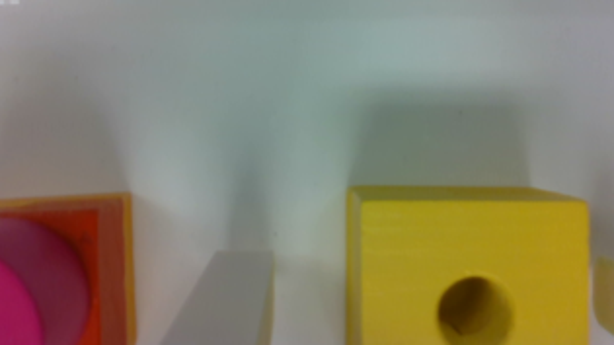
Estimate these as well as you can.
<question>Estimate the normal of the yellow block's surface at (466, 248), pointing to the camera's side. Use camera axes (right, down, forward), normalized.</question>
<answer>[0.02, 0.06, -1.00]</answer>
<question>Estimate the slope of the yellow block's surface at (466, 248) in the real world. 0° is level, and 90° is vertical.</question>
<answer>1°</answer>
